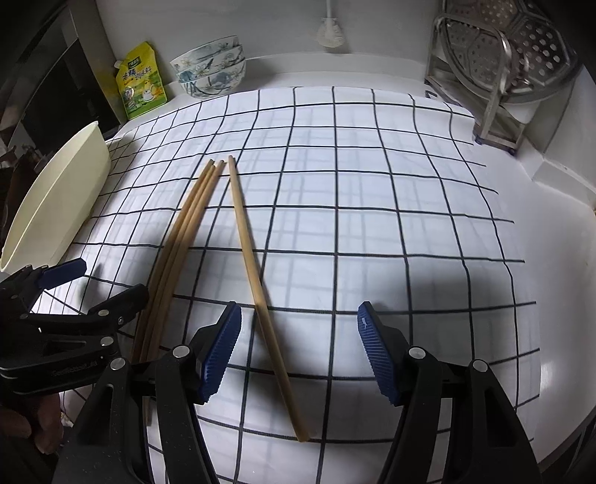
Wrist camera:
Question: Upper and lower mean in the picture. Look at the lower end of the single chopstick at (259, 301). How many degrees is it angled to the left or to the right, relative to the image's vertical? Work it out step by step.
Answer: Ends: lower (303, 441); upper (230, 155)
Result: Right by 14°.

